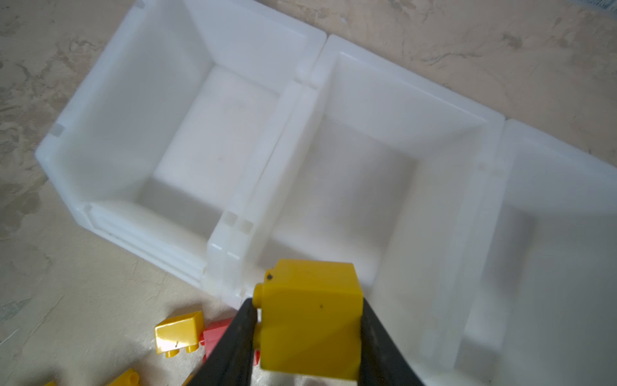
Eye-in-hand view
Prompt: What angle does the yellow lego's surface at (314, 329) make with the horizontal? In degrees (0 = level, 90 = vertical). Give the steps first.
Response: Normal (right, down, forward): (-0.03, -0.03, -1.00)
Up: (0.03, -0.12, -0.99)
Result: 7°

